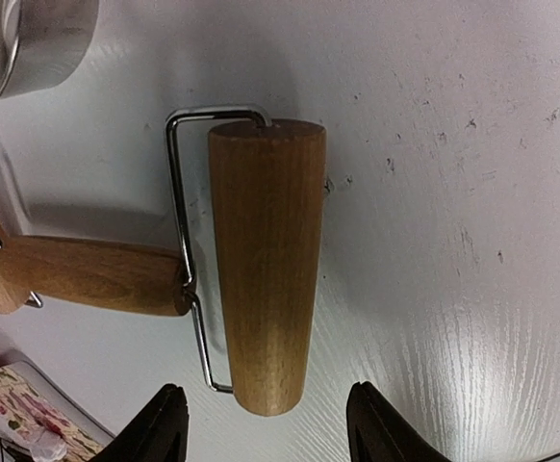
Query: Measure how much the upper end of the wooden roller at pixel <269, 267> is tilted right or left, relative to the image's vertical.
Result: 0°.
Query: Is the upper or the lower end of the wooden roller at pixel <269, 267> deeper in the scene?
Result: Lower.
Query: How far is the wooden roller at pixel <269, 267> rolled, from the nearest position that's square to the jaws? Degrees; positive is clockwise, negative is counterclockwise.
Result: 0
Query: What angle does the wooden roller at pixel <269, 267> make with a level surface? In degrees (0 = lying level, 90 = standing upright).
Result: 3°.
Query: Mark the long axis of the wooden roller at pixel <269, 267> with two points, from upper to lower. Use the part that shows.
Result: <268, 120> and <269, 415>
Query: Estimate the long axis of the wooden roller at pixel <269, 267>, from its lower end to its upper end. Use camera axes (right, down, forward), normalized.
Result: [0.01, -0.90, -0.43]
